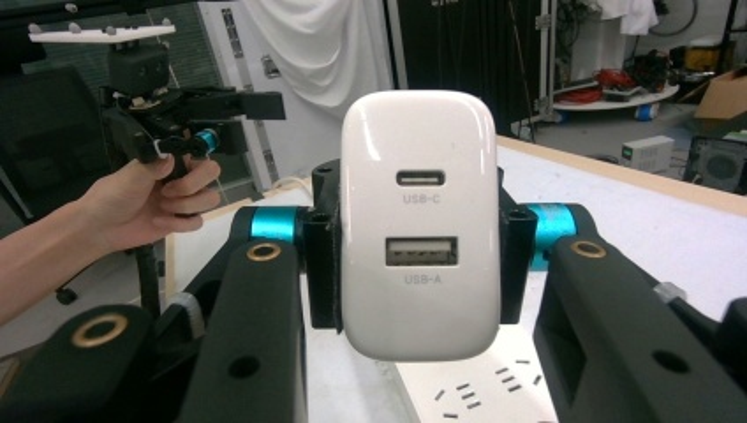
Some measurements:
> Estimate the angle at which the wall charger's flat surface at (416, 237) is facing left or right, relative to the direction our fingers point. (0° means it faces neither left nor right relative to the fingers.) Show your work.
Normal (right, down, forward): x=-0.03, y=-0.01, z=-1.00
Fingers: x=0.00, y=-0.31, z=0.95
Result: Left by 2 degrees.
